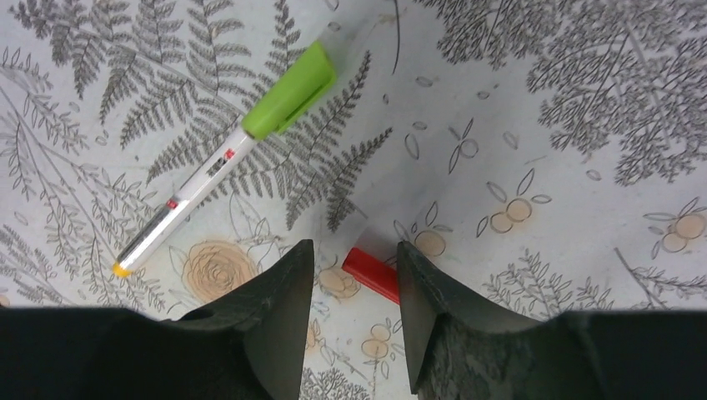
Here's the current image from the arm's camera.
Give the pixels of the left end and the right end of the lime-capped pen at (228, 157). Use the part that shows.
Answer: (113, 272) and (332, 55)
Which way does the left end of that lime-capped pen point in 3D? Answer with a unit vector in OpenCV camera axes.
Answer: x=-0.74, y=0.59, z=0.32
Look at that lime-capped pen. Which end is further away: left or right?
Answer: the left end
